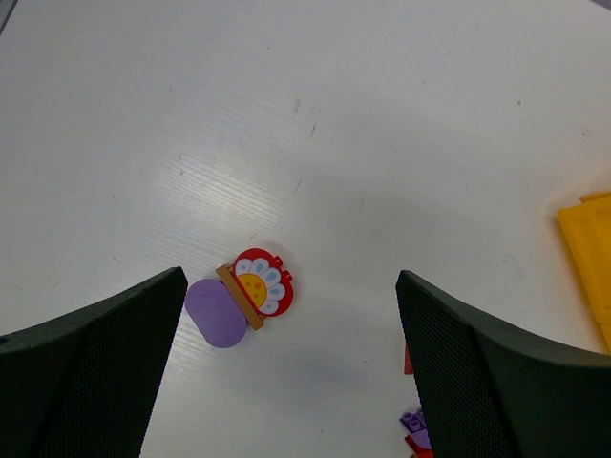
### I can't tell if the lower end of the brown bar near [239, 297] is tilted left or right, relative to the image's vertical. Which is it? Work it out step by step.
Ends: lower [259, 328]; upper [219, 266]
Result: right

